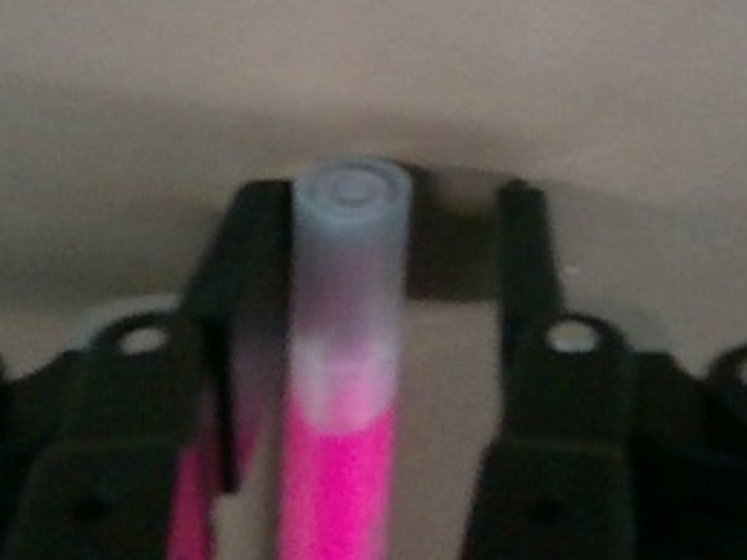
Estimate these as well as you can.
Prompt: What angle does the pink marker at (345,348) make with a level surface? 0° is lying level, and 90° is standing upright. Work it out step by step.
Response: Ends: lower (335,558); upper (353,161)
Axis, upper to lower (right, down, forward): [-0.04, 0.81, 0.59]
Up: [-0.03, 0.62, -0.79]
Result: 2°

